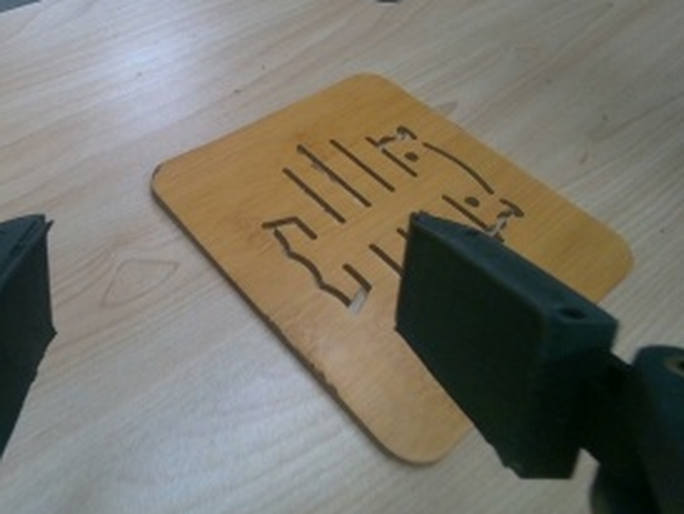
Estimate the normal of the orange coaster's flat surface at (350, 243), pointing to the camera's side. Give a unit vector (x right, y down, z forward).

x=0.29, y=-0.57, z=-0.77

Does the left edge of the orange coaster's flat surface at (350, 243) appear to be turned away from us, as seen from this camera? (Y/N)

N

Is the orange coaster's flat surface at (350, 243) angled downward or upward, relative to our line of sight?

Up

